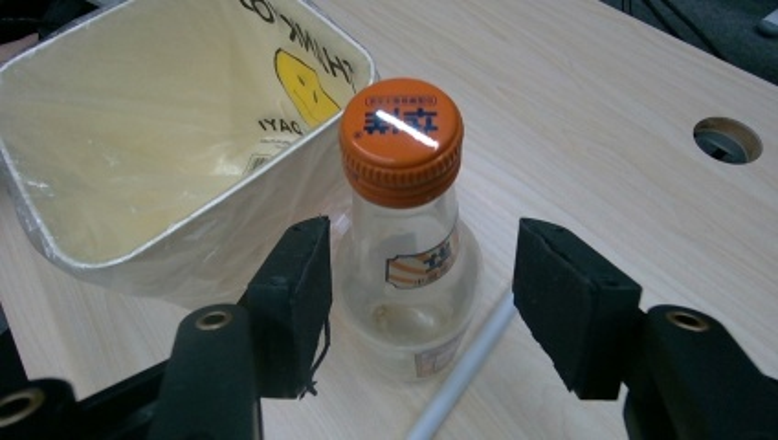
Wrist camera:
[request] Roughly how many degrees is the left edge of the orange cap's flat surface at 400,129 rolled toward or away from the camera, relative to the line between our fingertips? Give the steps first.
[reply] Normal (right, down, forward): (-0.08, -0.43, -0.90)
Line between the fingertips: (1.00, 0.01, 0.01)
Result: away by 5 deg
